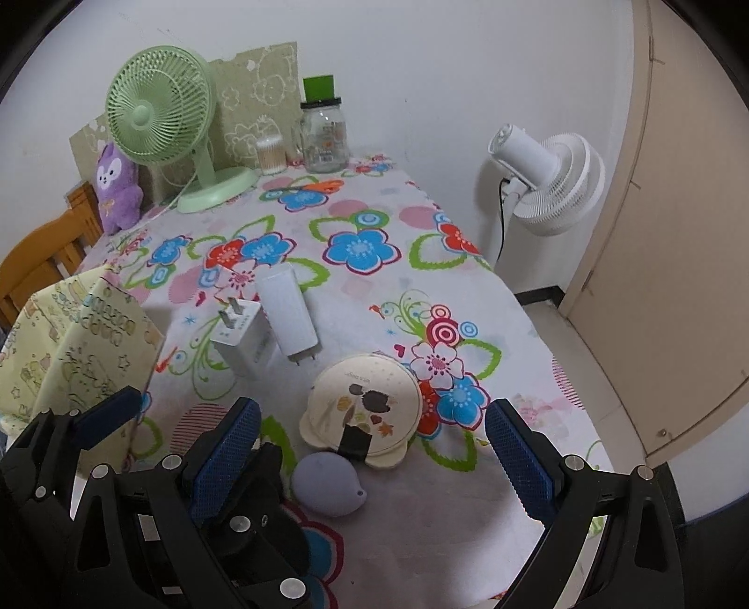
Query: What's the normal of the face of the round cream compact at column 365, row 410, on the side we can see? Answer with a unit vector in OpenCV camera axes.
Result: x=-0.03, y=-0.70, z=-0.72
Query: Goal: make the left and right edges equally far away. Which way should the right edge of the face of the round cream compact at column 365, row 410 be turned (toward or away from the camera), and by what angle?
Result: Turn it 3 deg away from the camera
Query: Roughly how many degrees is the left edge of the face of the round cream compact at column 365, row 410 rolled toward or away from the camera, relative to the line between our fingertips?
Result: 2 deg away
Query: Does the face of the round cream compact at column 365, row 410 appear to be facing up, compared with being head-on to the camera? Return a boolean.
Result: True
